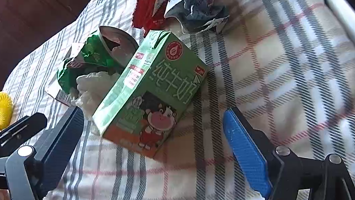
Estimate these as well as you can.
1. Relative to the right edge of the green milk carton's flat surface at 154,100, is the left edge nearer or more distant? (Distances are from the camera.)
nearer
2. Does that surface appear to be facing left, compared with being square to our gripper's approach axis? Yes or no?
no
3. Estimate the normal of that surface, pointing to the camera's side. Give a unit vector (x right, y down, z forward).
x=0.51, y=0.31, z=-0.80
